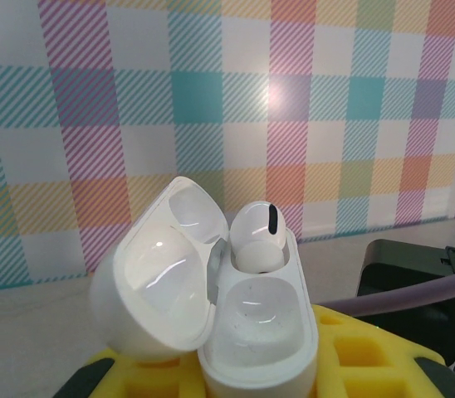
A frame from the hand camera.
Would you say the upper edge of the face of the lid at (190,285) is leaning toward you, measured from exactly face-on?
no
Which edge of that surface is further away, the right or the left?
right
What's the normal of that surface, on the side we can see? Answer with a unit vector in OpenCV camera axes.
(0.68, -0.64, -0.36)
